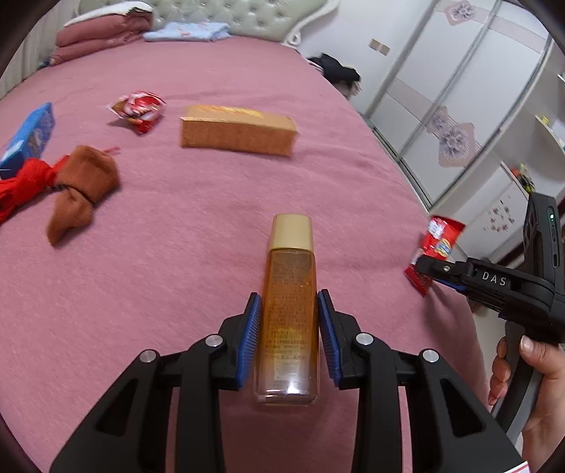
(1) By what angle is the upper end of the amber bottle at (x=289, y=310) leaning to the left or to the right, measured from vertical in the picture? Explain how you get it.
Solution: Ends: upper (x=293, y=213); lower (x=285, y=404)
Result: 2 degrees to the right
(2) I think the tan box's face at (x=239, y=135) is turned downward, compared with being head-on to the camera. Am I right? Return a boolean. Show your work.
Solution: Normal (right, down, forward): (0.22, 0.78, -0.59)
Result: true
